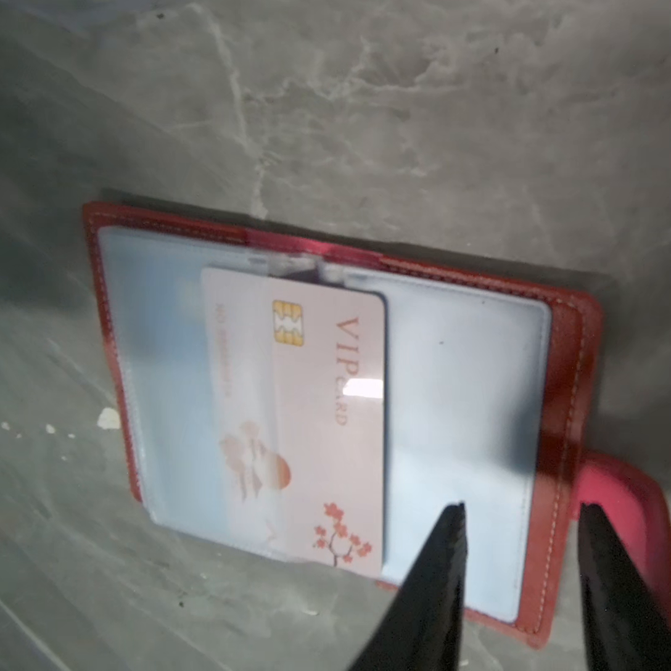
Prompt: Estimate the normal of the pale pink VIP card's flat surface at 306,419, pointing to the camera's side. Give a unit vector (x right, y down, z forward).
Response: (-0.58, 0.32, -0.75)

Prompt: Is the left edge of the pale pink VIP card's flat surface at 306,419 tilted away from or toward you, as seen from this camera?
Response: away from me

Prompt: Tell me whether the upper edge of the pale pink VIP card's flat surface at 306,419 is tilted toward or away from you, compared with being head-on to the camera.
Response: toward me

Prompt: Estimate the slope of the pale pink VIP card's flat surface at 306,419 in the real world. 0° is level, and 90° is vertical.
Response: 1 deg

